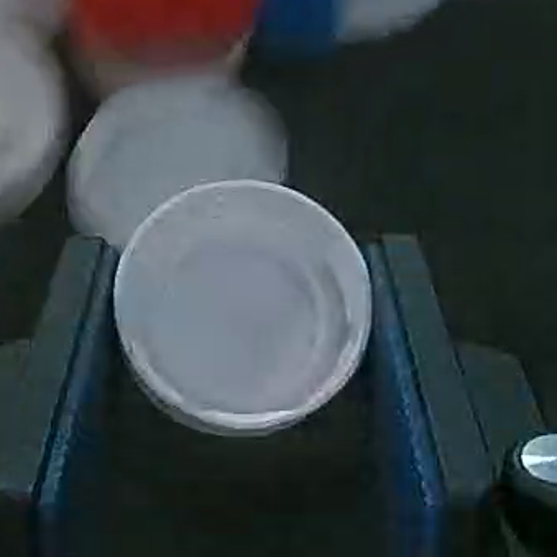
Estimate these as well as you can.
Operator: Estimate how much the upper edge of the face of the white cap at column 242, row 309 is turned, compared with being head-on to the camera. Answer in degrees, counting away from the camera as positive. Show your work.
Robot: Normal (right, down, forward): (0.03, -0.13, -0.99)
Result: 6
